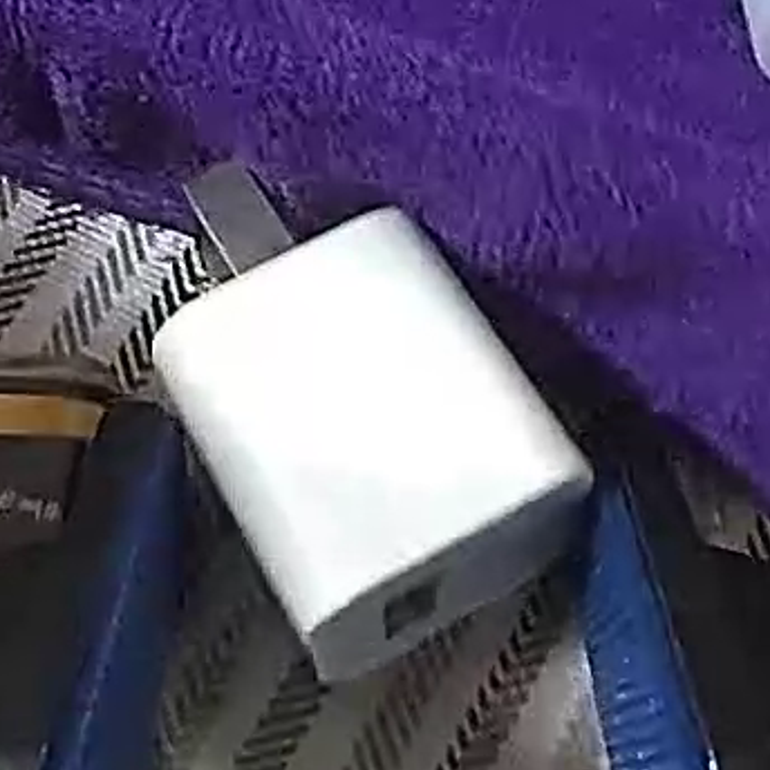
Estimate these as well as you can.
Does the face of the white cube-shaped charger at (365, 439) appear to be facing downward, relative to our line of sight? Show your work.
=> Normal (right, down, forward): (-0.10, -0.37, -0.92)
Result: Nope
